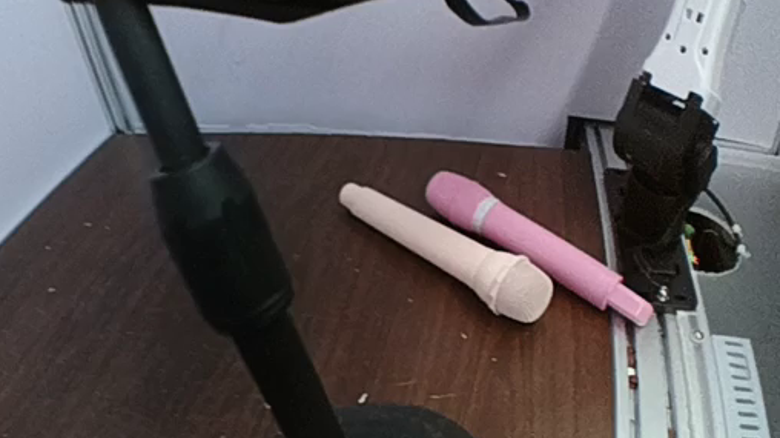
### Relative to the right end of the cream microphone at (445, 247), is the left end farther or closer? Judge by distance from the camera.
farther

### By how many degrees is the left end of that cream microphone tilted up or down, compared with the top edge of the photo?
up by 29°

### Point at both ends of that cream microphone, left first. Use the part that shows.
(340, 191) and (548, 304)

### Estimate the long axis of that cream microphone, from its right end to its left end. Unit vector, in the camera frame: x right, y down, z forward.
[-0.66, -0.35, 0.66]

